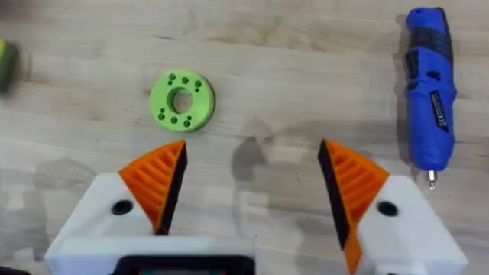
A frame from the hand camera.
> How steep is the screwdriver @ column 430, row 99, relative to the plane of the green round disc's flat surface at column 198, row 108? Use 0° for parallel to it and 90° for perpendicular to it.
2 degrees
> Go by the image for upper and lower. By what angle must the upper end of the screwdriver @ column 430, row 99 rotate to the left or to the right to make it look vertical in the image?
Turn it 1 degree to the right
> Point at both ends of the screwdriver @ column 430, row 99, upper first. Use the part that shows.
column 429, row 5 and column 431, row 189
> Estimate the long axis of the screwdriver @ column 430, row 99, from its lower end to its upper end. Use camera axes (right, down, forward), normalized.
[0.04, -1.00, 0.06]
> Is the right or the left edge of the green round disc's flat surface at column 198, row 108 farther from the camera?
The left edge
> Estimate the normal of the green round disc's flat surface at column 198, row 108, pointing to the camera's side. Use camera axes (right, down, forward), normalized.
[-0.12, -0.02, -0.99]
